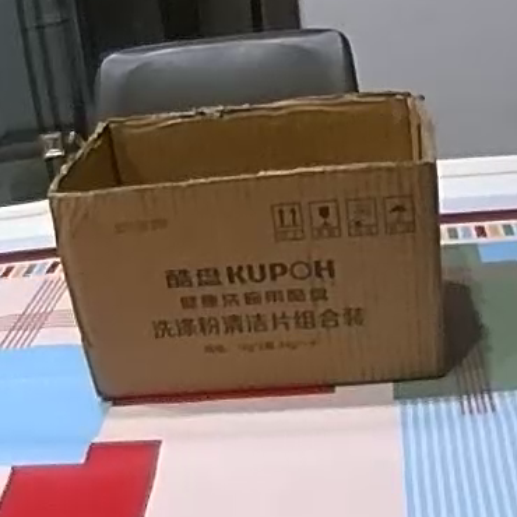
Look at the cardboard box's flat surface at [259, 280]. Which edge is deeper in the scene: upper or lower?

lower

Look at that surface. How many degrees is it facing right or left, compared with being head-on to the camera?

left by 7°

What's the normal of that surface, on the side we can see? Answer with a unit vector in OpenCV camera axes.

(-0.11, 0.47, -0.88)

